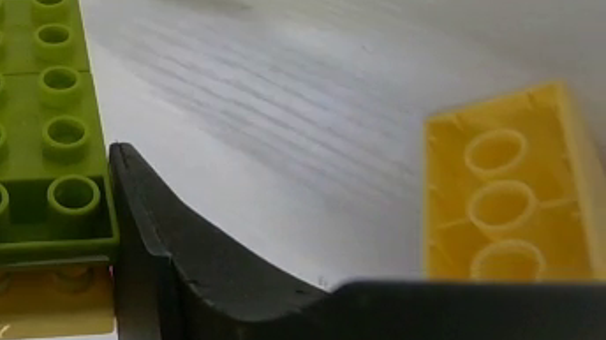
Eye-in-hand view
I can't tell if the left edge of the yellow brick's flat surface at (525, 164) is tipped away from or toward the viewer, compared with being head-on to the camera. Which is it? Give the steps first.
Normal (right, down, forward): x=-0.50, y=-0.63, z=-0.60
Result: Away
